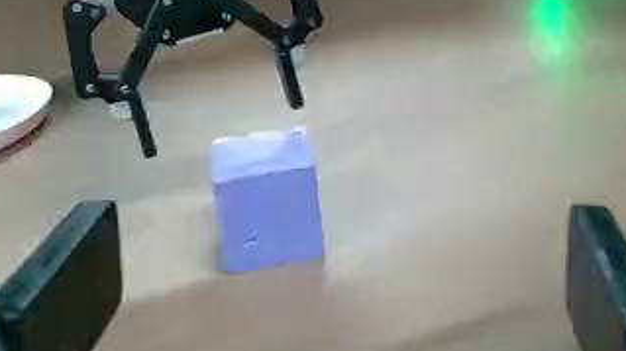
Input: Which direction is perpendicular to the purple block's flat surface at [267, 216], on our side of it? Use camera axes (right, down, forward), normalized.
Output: (0.10, 0.49, -0.87)
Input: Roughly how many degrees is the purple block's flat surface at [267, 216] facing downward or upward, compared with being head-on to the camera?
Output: downward by 32 degrees
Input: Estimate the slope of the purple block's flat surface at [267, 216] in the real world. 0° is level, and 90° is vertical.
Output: 88 degrees
